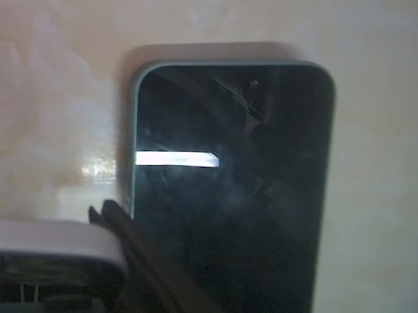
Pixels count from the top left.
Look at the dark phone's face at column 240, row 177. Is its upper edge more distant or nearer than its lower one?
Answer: nearer
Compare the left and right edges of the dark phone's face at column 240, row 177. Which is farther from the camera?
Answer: right
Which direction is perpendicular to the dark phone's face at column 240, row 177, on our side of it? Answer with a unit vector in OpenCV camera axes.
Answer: x=0.47, y=0.37, z=-0.80
